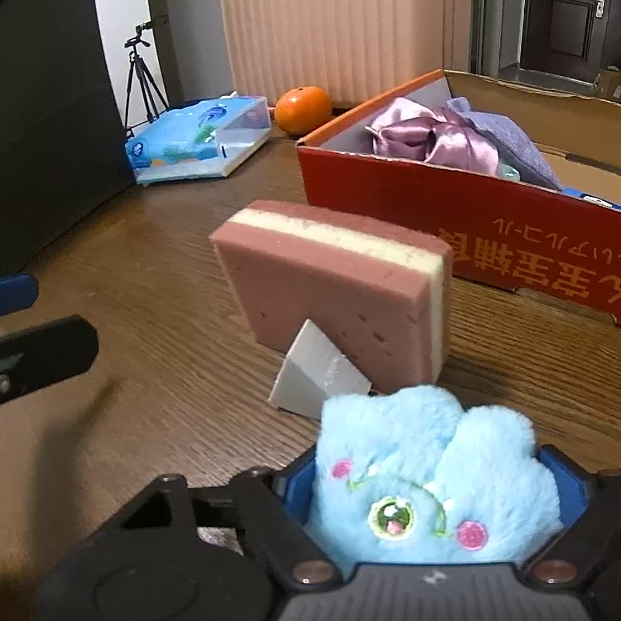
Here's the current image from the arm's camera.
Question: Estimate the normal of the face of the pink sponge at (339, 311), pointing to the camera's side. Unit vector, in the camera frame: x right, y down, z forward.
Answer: (-0.57, 0.65, -0.50)

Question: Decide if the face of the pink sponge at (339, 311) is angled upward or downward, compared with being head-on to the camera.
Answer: downward

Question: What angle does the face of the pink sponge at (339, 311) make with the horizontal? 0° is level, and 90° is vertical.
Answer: 89°

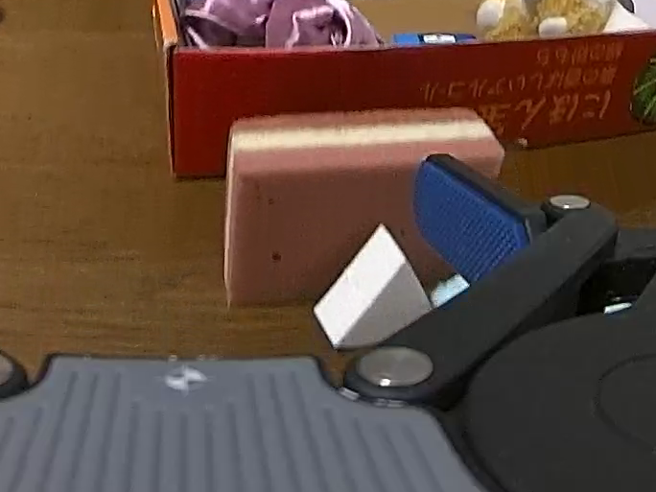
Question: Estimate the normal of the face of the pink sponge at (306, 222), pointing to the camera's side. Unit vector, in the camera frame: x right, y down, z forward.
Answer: (0.21, 0.66, -0.72)

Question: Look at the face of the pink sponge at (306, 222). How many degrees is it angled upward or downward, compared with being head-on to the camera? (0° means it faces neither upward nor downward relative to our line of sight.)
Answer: 41° downward

